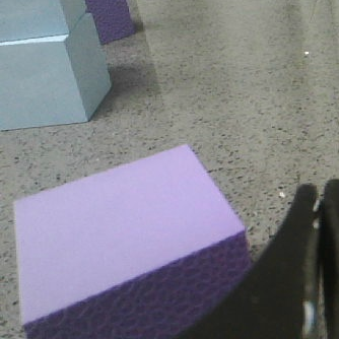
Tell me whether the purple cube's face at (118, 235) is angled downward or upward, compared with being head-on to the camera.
up

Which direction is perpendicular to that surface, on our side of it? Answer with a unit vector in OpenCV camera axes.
(-0.20, -0.82, -0.53)

